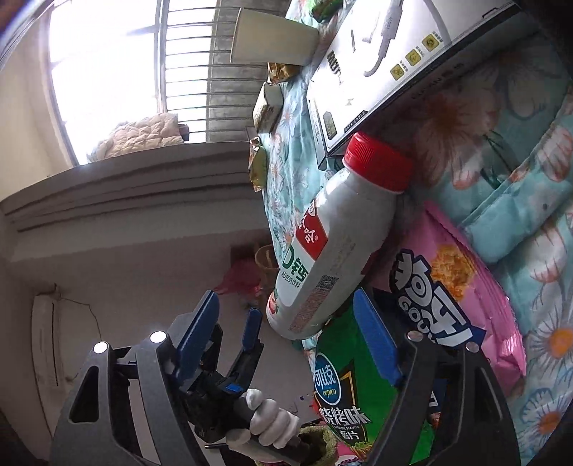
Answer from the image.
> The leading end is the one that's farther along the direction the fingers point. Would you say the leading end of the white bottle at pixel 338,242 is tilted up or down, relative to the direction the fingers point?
down
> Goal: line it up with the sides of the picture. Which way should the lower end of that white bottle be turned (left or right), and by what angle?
turn it right by 29 deg
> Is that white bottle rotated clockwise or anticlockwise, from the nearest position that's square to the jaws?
clockwise
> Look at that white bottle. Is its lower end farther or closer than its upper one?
farther
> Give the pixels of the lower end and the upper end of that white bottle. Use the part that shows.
282,336 and 386,144
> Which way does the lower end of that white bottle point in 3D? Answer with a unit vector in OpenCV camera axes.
x=-0.28, y=0.77, z=0.57
